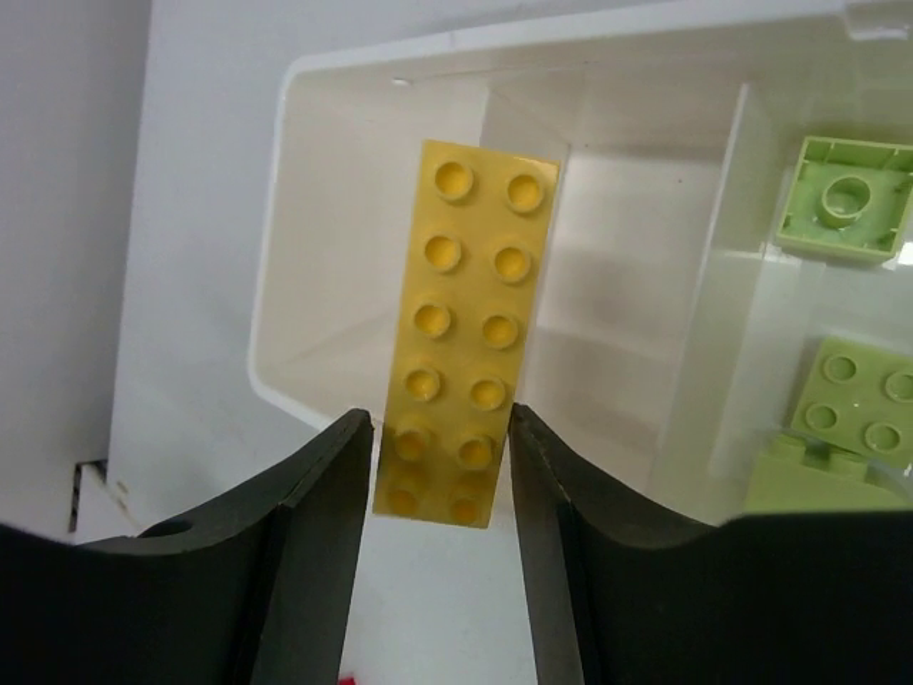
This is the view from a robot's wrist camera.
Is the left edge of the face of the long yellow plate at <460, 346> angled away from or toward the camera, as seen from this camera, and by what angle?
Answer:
1 degree toward
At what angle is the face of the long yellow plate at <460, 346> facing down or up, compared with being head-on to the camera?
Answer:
12 degrees down
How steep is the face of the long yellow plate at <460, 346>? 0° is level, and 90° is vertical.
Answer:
43 degrees
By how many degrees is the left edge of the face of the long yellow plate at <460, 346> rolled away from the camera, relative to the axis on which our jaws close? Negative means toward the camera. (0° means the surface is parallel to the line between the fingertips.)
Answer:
-1
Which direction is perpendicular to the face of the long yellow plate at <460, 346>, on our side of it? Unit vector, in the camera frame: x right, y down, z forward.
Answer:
(0.02, 0.20, -0.98)
